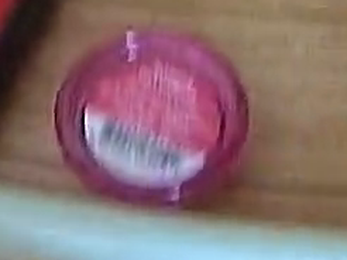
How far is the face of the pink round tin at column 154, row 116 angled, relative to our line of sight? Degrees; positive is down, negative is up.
-22
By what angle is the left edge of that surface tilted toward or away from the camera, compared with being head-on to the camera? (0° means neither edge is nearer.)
Away by 2 degrees.
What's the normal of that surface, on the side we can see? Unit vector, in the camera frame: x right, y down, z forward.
x=-0.02, y=-0.37, z=-0.93
